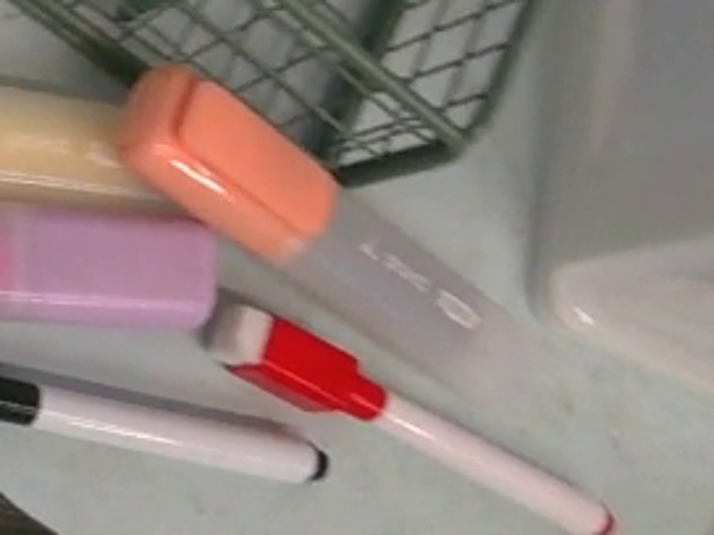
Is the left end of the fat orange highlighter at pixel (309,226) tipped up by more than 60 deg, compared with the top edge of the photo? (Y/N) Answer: N
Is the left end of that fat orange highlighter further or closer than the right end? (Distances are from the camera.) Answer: closer
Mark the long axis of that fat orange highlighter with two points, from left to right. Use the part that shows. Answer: (133,90) and (504,377)
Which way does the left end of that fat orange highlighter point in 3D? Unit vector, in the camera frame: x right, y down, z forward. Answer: (-0.53, -0.46, -0.71)
